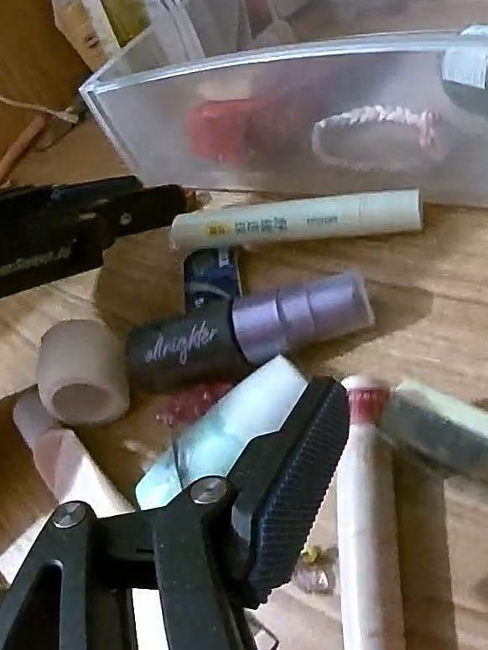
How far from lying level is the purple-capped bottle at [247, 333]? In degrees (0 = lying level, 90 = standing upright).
8 degrees
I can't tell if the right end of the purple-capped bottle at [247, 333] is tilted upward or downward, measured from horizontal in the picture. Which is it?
Up
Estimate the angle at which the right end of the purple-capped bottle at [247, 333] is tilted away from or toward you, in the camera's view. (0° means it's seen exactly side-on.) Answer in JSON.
{"direction": "toward", "degrees": 15}
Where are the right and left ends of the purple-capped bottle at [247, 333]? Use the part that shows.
[368, 296] and [127, 369]
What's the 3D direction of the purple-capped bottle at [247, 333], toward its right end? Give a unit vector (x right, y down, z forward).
[0.93, -0.28, -0.24]
